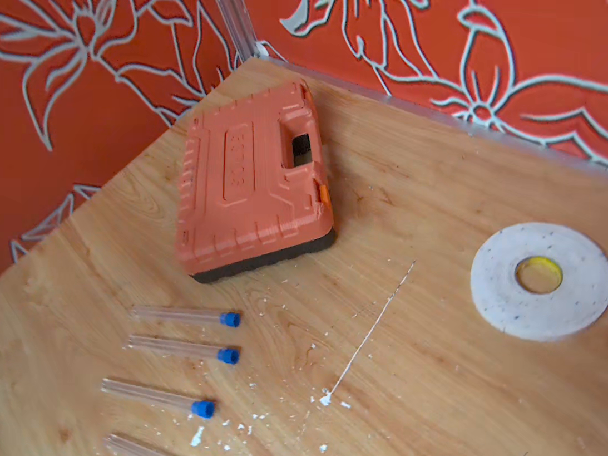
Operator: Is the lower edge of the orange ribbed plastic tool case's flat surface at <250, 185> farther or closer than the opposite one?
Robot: closer
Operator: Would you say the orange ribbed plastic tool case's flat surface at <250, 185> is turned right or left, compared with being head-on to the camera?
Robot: left
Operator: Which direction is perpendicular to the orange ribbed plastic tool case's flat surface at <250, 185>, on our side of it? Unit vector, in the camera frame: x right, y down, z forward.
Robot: (-0.28, -0.65, -0.70)
